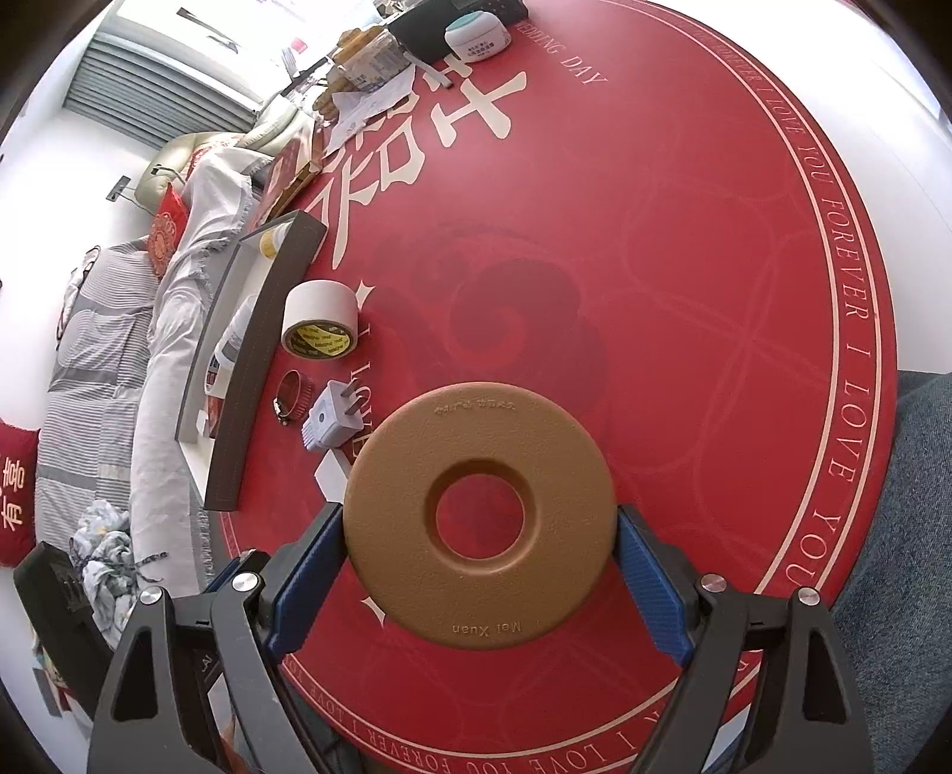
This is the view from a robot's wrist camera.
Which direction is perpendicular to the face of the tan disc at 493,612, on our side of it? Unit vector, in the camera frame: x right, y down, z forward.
[-0.01, -0.37, -0.93]
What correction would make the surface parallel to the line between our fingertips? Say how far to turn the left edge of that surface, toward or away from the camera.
0 deg.
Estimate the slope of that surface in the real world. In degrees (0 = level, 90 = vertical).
31 deg.
